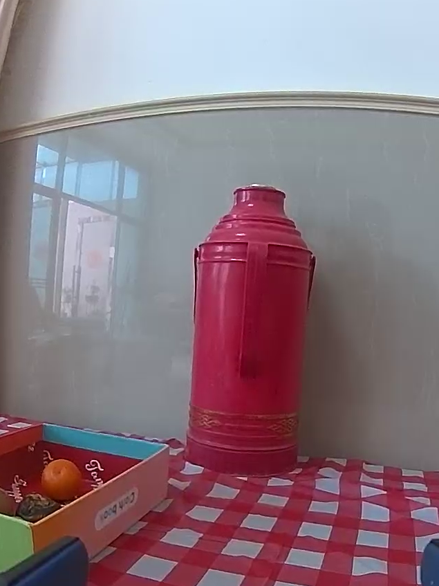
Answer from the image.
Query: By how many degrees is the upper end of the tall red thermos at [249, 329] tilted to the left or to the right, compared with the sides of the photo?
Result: To the right by 4 degrees.
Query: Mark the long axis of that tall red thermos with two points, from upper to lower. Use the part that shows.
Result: [260, 185] and [239, 473]
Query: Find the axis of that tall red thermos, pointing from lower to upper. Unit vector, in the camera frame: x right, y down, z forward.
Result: (0.06, -1.00, 0.04)
